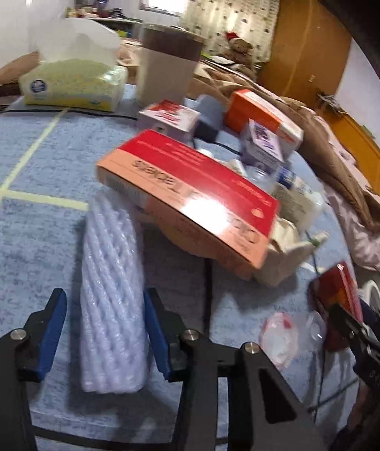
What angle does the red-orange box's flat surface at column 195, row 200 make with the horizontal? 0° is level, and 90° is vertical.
9 deg

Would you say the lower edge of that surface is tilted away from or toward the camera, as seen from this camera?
toward

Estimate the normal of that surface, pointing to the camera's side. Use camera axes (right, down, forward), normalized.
x=0.26, y=-0.56, z=-0.79

